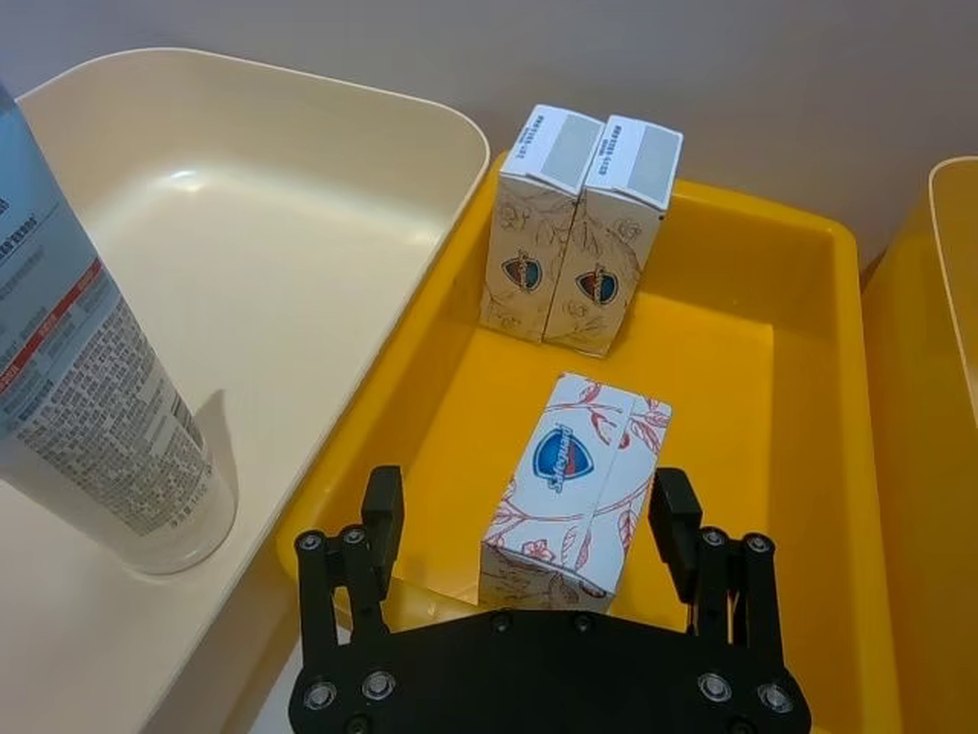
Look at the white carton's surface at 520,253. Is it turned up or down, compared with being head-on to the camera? Down
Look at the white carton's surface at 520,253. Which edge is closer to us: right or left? Right
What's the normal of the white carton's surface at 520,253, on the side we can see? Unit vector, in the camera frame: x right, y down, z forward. (-0.31, 0.74, -0.60)
